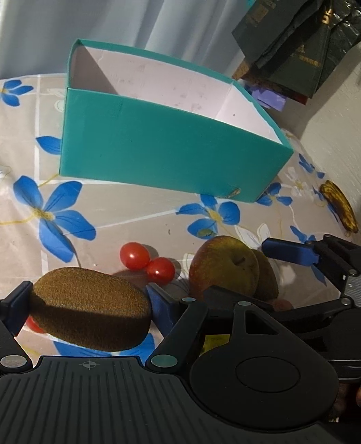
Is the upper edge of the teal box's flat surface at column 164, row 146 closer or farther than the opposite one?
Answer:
Closer
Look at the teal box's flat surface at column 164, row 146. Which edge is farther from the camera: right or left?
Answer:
Right
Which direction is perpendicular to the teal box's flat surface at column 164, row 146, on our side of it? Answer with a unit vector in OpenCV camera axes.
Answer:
x=0.18, y=0.82, z=-0.54
